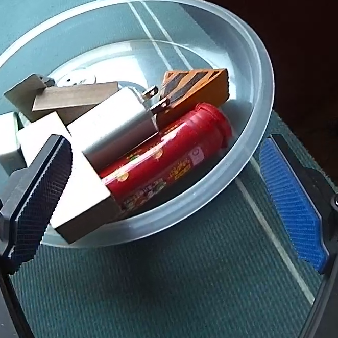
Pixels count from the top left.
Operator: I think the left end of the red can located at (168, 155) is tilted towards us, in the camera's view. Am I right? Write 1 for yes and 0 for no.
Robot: 1
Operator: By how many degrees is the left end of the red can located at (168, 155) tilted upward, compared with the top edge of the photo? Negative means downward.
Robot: -37
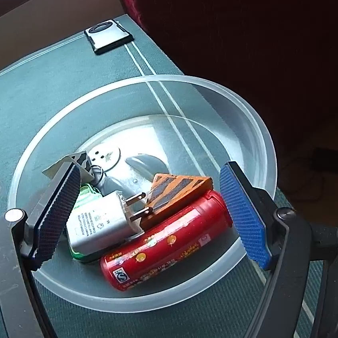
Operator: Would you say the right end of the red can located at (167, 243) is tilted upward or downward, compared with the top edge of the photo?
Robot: upward
